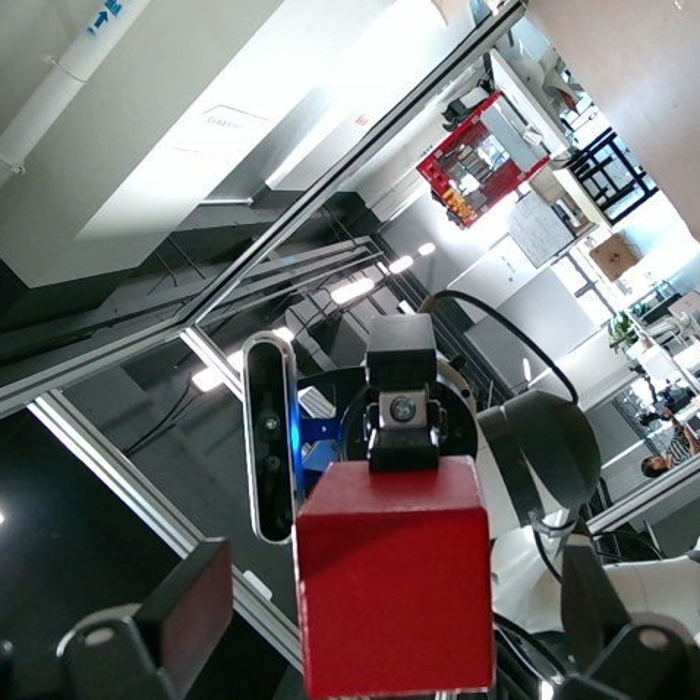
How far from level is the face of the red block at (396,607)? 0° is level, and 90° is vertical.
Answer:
74°
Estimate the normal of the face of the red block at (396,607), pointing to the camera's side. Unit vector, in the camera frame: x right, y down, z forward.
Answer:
(-0.14, 0.01, -0.99)
